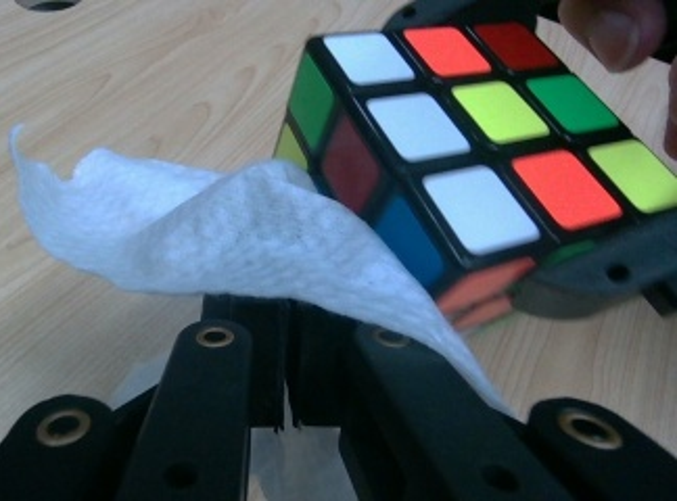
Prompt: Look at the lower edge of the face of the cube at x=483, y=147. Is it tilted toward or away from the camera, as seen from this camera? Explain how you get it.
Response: Normal (right, down, forward): x=0.30, y=-0.50, z=-0.81
Result: toward

